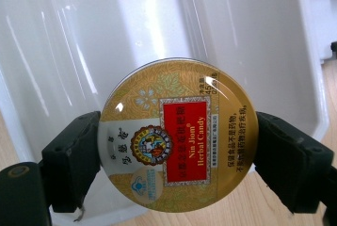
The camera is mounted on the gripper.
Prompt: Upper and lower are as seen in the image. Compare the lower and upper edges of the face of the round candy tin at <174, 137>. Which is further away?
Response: Lower

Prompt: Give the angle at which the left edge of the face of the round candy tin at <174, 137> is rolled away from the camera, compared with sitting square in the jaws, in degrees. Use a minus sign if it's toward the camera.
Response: -1

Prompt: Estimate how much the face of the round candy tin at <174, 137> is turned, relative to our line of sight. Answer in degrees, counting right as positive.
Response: 6

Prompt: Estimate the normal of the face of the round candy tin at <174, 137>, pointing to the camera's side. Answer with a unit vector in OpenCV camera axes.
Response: (0.07, 0.19, -0.98)

